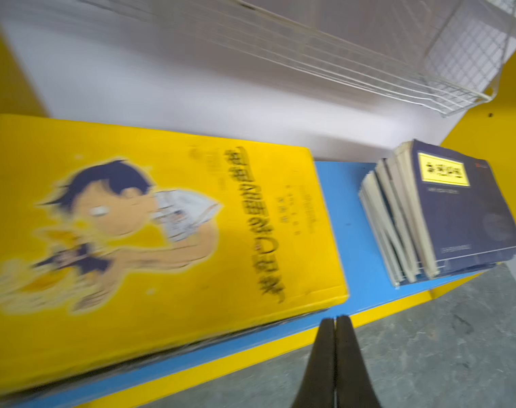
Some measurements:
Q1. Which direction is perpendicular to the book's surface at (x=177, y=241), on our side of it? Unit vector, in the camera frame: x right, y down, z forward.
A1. x=0.14, y=-0.50, z=-0.85

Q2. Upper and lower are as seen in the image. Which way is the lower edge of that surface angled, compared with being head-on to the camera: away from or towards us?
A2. towards us

